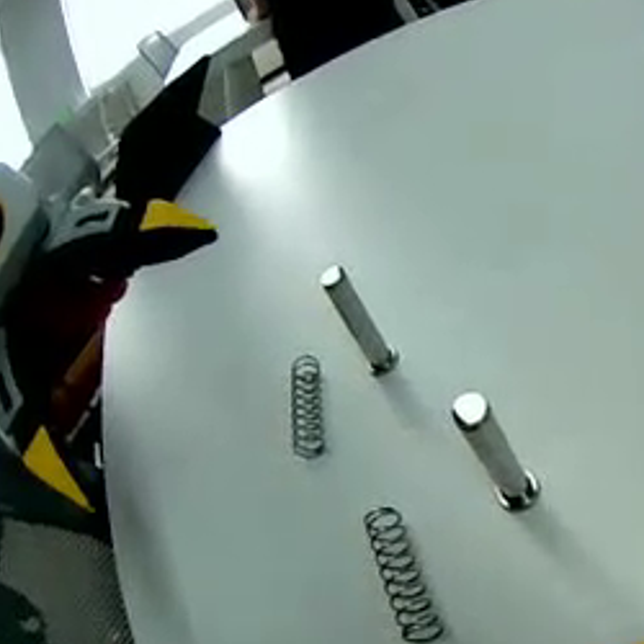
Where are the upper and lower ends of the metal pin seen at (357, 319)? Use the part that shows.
(328, 268) and (388, 369)
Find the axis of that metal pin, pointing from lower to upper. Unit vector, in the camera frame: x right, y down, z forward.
x=-0.48, y=-0.66, z=-0.58
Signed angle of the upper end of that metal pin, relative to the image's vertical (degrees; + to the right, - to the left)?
-31
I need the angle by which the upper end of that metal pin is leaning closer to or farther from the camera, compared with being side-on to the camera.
closer by 38 deg
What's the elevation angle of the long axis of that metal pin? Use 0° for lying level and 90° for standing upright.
89 deg
